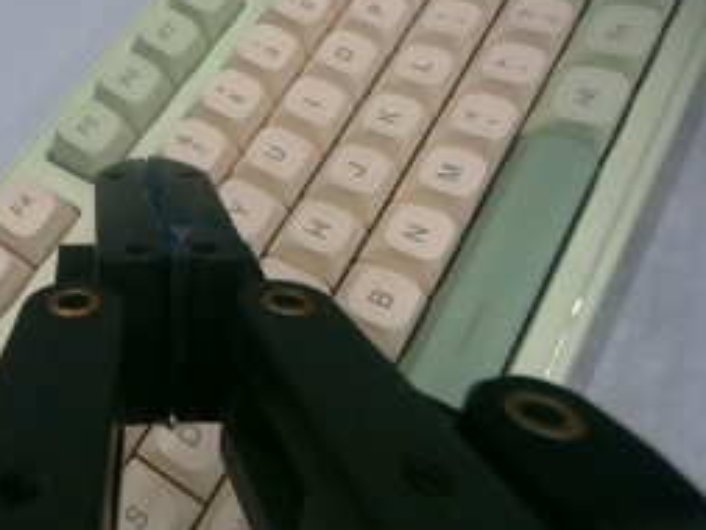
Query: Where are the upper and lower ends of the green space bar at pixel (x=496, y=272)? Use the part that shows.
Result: (x=562, y=136) and (x=436, y=397)
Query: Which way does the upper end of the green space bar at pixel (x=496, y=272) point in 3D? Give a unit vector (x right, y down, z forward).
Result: [0.42, -0.77, 0.48]
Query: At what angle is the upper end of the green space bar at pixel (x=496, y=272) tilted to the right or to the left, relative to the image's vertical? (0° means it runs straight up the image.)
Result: 26 degrees to the right
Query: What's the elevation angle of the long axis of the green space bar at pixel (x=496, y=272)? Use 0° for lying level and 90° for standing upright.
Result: 1 degree
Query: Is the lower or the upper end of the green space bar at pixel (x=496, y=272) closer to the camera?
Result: the lower end
